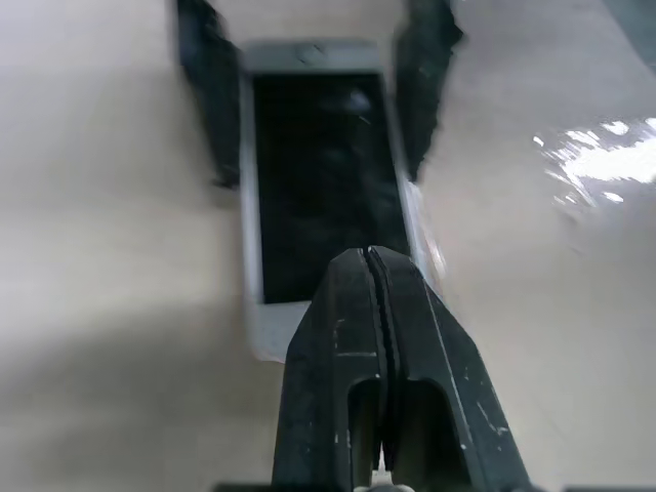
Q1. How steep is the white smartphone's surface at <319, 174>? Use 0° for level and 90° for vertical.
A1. 8 degrees

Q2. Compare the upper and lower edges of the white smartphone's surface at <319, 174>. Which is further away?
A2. upper

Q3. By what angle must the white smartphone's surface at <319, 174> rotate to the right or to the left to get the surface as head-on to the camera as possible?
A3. turn it left by 5 degrees

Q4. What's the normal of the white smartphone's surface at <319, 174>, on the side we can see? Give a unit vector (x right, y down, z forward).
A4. [0.09, -0.36, -0.93]

